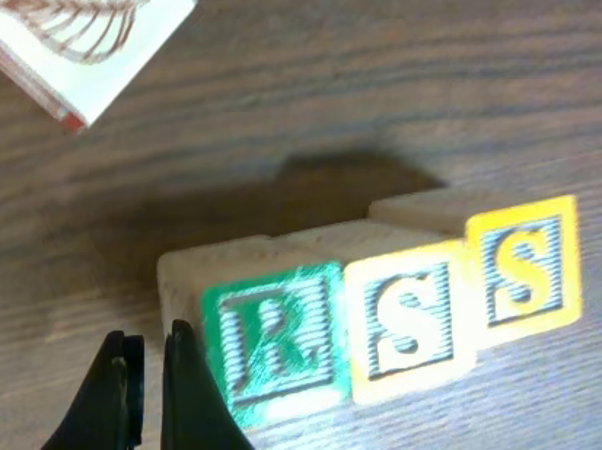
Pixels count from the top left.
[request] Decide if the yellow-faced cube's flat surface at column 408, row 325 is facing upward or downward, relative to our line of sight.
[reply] Down
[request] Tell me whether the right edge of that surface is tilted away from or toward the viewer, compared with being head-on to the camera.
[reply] Away
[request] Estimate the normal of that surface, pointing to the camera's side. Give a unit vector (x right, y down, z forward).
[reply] [0.52, 0.11, -0.85]
